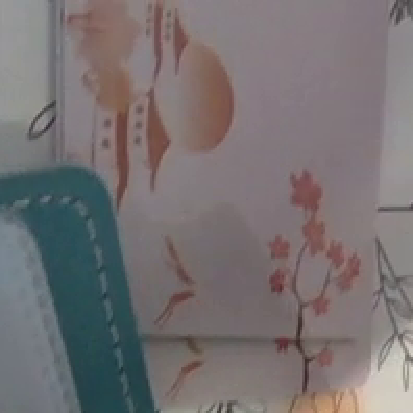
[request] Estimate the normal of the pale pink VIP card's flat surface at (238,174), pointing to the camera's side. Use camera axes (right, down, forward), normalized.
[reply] [0.62, -0.06, -0.79]
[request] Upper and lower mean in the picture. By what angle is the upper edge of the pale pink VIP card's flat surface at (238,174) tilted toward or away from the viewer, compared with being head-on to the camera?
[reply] 6° away
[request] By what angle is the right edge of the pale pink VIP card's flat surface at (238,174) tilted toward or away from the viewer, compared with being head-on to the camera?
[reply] 40° away
